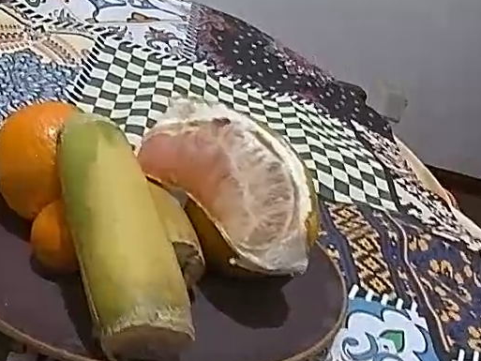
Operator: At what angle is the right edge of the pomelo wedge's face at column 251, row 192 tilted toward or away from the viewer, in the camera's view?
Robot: Toward by 22 degrees
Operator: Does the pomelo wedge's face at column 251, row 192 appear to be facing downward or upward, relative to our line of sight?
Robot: Up
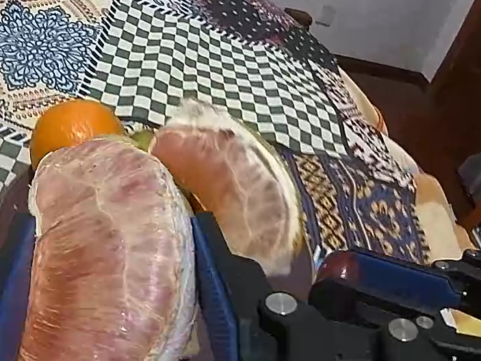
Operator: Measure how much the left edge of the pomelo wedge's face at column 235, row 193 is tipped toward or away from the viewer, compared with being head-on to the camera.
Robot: Away by 20 degrees
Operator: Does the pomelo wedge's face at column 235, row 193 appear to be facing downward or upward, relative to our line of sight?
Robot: Up
